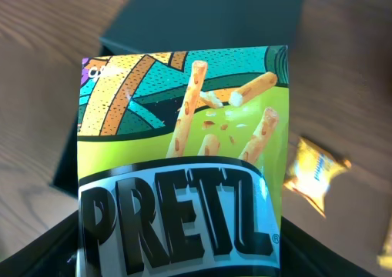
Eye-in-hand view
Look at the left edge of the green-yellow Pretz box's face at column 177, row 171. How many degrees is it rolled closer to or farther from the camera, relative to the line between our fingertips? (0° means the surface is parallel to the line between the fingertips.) farther from the camera by 4 deg
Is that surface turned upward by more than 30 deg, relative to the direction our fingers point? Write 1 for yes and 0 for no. 1
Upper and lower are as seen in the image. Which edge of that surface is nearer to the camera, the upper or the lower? the lower edge
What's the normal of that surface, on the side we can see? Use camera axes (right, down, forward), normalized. [0.02, -0.35, -0.94]
